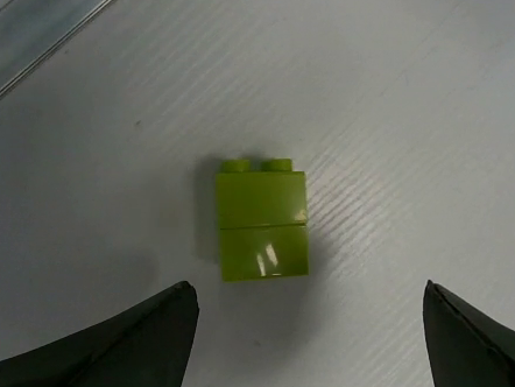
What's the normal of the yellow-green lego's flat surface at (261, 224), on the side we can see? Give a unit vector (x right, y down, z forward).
[0.13, 0.06, -0.99]
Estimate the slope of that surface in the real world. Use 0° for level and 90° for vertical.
1°.
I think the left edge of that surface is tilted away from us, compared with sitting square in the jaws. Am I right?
No.
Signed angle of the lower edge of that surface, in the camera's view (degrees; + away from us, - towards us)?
7
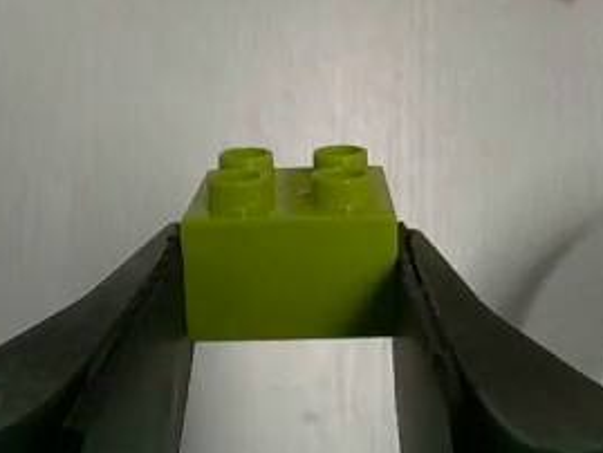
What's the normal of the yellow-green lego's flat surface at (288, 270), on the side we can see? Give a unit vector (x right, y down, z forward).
[-0.03, 0.29, -0.96]
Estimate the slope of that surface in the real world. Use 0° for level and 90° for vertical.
22°.
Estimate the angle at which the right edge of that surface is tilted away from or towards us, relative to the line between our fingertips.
0°.
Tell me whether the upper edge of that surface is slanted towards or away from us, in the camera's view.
Towards.
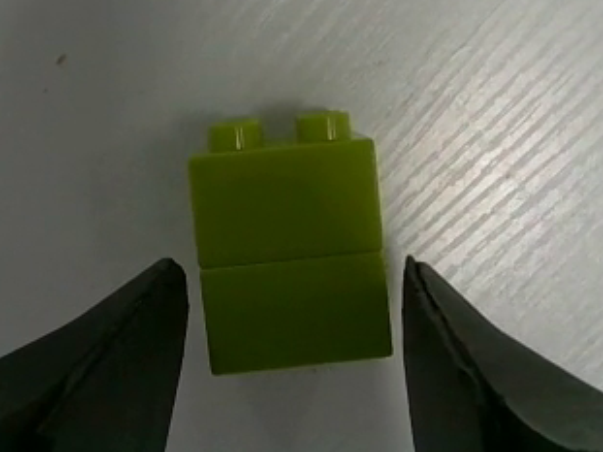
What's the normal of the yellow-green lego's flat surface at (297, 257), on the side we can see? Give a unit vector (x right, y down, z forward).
[0.02, 0.13, -0.99]
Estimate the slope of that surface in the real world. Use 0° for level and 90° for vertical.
2°.
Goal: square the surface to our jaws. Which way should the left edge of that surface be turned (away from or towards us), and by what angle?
Turn it away from us by 3°.
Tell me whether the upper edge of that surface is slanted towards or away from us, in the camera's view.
Towards.
